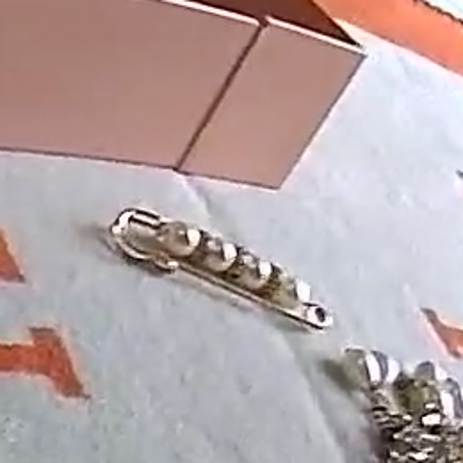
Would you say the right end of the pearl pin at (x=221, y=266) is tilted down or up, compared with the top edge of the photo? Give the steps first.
Ends: right (x=330, y=315); left (x=109, y=222)
Result: down
